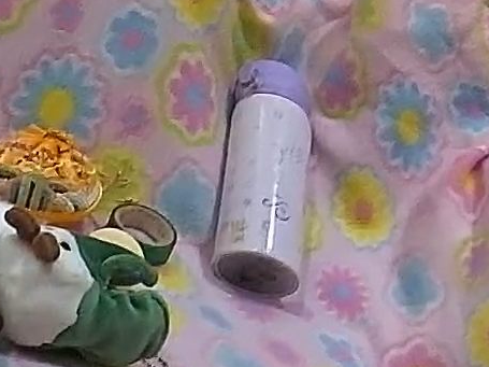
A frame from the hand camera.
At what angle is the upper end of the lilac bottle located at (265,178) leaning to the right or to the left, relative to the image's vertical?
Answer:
3° right
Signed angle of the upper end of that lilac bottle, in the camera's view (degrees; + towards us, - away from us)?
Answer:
-36
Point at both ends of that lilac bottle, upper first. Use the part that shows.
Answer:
(268,59) and (256,298)
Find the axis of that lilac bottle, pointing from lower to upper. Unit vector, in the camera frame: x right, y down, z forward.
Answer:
[0.10, -0.81, 0.57]
